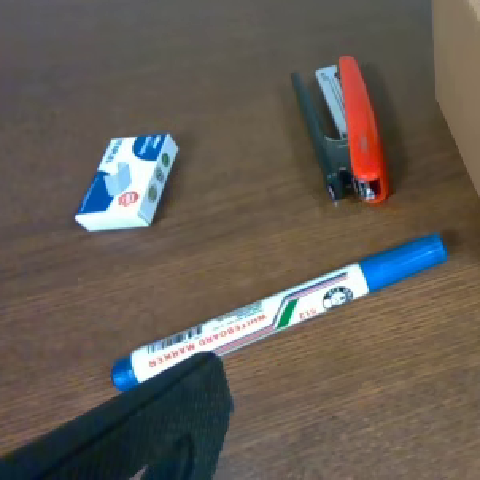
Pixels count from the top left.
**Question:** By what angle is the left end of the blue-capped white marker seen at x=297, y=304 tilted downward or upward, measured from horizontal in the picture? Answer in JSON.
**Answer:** {"direction": "down", "degrees": 22}

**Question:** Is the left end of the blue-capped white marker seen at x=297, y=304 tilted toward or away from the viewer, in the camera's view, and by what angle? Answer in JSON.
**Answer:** {"direction": "away", "degrees": 4}

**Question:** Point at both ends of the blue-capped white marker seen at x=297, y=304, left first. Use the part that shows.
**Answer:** x=111, y=377 and x=444, y=246

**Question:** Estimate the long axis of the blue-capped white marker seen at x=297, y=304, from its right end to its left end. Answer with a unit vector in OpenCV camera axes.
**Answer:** [-0.93, 0.34, 0.12]

